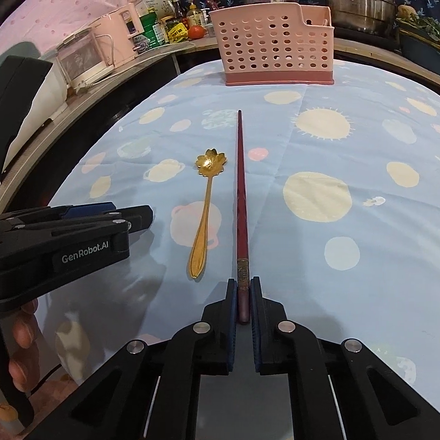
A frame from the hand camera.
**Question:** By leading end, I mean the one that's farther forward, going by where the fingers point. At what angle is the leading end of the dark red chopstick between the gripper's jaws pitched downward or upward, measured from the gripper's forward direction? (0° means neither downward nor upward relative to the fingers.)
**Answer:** upward by 43°

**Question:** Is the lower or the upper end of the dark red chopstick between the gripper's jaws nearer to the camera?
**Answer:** the lower end

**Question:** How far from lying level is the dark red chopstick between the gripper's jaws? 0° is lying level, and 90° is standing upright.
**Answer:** 1°

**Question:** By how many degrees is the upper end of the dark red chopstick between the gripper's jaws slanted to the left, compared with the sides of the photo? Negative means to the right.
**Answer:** 1

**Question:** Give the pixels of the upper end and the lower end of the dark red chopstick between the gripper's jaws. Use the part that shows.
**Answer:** (239, 110) and (244, 324)

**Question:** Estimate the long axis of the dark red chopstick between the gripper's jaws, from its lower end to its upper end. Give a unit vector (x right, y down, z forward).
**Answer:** (0.04, -0.81, 0.58)

